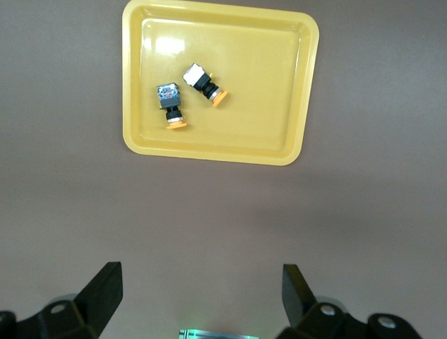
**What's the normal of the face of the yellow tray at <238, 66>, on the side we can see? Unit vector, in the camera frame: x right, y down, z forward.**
[0.01, 0.26, -0.97]

